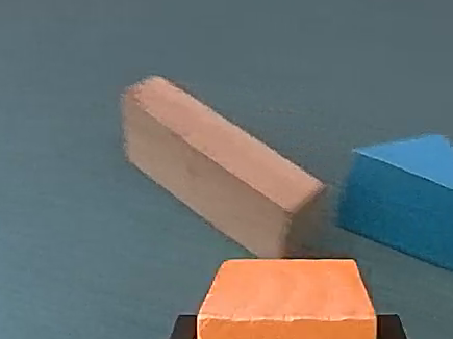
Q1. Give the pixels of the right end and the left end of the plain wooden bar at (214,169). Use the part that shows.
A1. (308,239) and (120,97)

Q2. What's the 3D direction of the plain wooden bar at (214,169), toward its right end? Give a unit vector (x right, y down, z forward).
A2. x=0.72, y=0.54, z=-0.42

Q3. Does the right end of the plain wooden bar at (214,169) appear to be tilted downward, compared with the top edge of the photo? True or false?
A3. True.

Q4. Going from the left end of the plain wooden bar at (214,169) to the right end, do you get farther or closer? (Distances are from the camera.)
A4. Closer.

